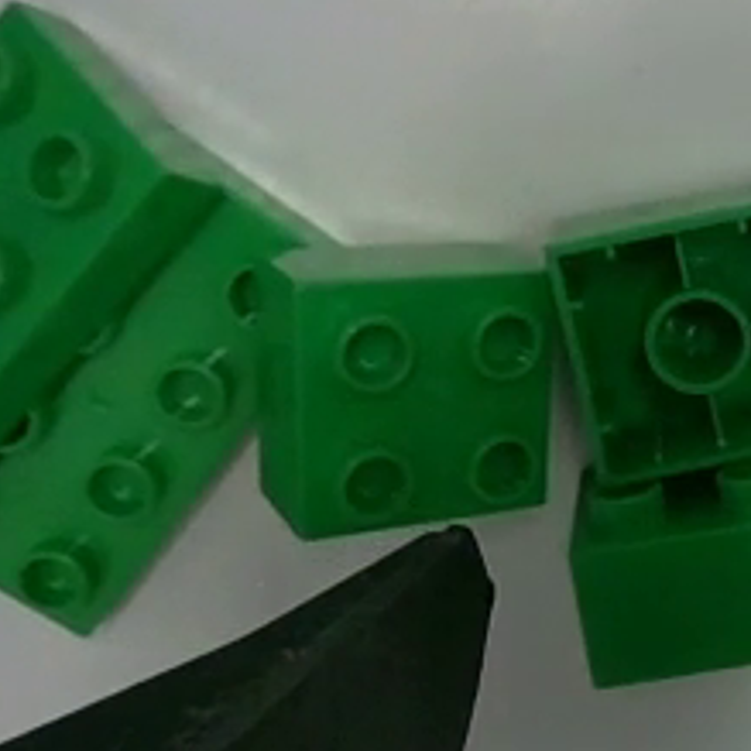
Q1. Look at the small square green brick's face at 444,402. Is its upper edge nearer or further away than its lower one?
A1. nearer

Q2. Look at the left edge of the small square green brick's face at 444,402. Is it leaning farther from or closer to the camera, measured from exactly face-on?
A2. closer to the camera

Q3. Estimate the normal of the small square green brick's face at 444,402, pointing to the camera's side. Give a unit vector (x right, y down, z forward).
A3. [0.23, 0.22, -0.95]

